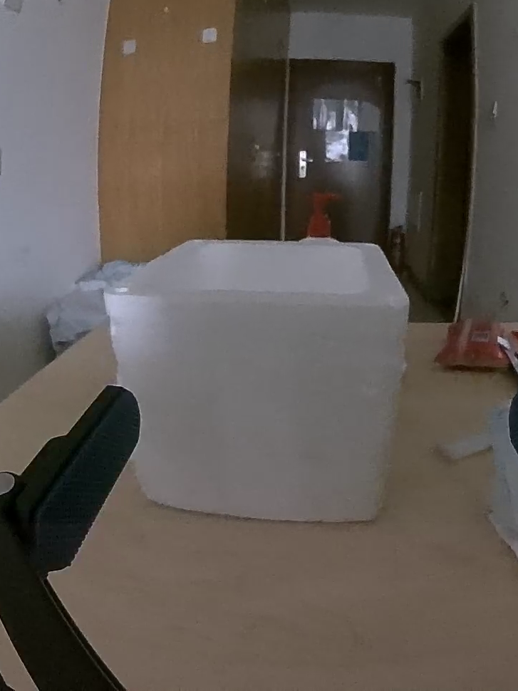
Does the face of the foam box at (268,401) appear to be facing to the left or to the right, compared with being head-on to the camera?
left
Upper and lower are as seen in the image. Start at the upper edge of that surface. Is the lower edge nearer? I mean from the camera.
no
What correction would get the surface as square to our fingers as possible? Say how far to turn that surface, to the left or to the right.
turn it right by 2°
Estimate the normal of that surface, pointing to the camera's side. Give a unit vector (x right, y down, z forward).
[-0.16, 0.39, -0.91]
